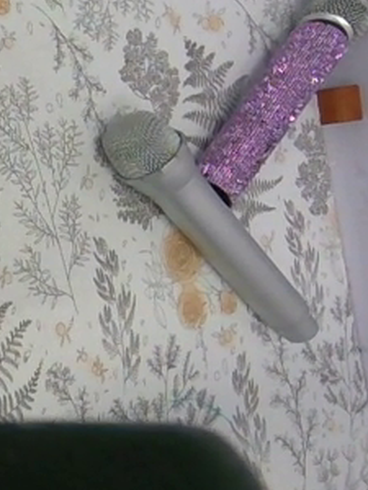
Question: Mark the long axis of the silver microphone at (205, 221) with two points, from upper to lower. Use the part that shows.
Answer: (115, 116) and (308, 339)

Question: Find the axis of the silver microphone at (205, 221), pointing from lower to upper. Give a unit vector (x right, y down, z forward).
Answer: [-0.47, -0.61, -0.63]

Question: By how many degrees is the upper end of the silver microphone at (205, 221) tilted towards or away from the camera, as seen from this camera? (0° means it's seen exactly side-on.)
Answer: 40 degrees towards the camera

